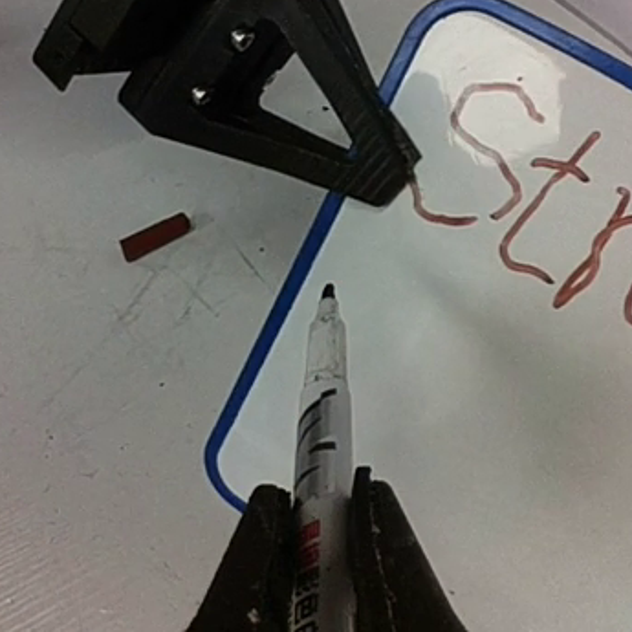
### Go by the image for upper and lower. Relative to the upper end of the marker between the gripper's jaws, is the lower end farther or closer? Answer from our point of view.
Closer

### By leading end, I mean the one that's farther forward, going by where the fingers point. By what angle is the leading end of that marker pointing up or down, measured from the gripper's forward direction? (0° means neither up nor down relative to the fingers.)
Down by 2 degrees

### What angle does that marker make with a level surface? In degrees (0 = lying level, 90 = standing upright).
23 degrees

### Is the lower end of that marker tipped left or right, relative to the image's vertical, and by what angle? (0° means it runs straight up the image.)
Left by 1 degree

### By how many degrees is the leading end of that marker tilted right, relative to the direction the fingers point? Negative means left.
2

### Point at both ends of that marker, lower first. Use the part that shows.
[321, 631] and [328, 284]

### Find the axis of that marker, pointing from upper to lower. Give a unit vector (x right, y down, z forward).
x=-0.03, y=0.58, z=-0.81

